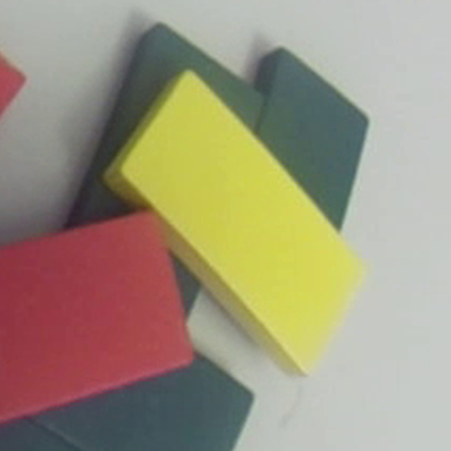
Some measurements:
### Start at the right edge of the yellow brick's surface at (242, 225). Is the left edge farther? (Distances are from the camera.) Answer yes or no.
No.

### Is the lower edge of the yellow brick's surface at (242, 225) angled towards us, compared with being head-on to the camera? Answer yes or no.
Yes.

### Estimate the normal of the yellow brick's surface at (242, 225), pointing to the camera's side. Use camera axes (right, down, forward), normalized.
[0.54, -0.16, -0.82]

